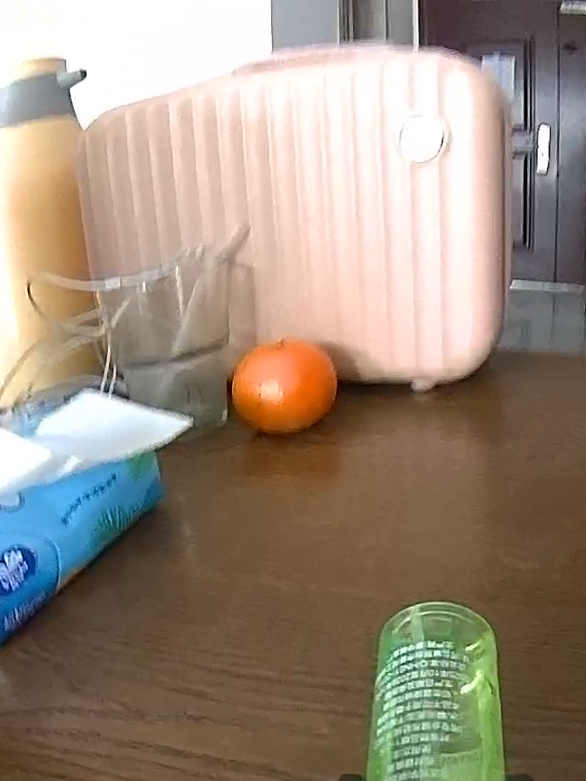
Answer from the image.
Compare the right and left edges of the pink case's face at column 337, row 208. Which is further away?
left
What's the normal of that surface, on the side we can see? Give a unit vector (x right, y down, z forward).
x=-0.31, y=0.35, z=-0.88
